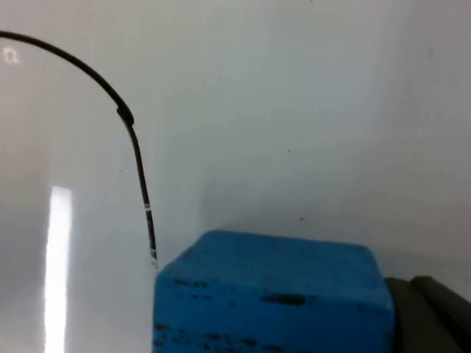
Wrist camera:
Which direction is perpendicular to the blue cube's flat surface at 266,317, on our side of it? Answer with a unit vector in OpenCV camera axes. (-0.23, 0.04, -0.97)
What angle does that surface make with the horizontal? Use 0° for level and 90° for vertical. 1 degree
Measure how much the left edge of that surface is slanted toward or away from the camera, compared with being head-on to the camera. away from the camera by 10 degrees
